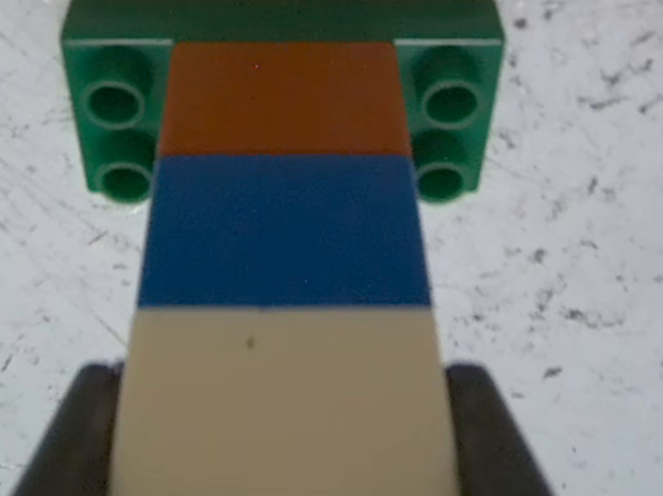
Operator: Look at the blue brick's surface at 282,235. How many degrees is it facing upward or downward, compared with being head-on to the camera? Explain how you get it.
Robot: Normal (right, down, forward): (0.03, -0.63, -0.78)
Result: Upward by 39°
